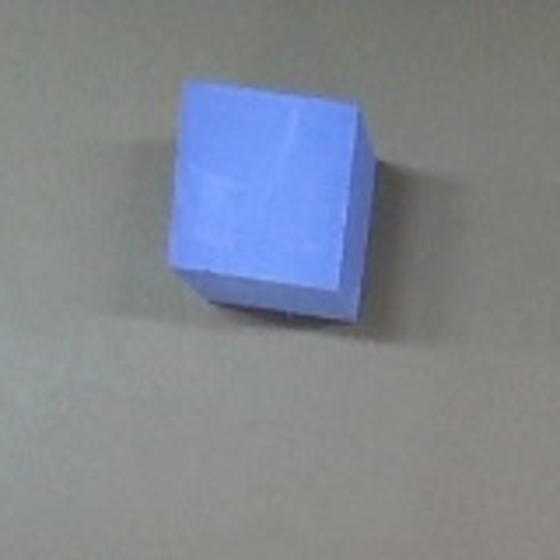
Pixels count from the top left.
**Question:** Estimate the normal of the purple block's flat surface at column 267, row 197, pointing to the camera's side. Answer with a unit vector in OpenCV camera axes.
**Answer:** (-0.14, -0.18, -0.97)

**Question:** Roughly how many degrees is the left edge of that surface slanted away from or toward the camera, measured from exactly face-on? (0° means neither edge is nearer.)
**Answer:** 8 degrees away from the camera

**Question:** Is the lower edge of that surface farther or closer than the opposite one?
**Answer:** closer

